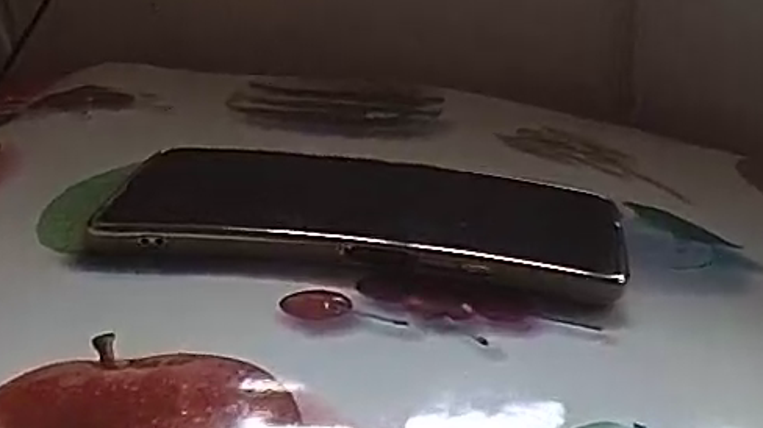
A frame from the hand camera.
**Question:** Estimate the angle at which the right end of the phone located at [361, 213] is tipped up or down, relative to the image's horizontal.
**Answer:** 6° down

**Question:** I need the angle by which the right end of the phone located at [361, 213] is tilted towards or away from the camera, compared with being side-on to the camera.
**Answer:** 8° towards

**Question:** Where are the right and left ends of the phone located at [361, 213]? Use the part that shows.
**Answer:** [631, 257] and [89, 200]

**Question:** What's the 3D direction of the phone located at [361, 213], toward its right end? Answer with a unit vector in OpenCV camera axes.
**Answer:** (0.98, 0.15, -0.10)

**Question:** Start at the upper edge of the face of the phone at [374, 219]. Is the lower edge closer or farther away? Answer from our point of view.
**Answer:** closer

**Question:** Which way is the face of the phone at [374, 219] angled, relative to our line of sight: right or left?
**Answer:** right

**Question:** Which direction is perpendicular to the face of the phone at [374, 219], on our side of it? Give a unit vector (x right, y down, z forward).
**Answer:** (0.09, -0.90, -0.42)

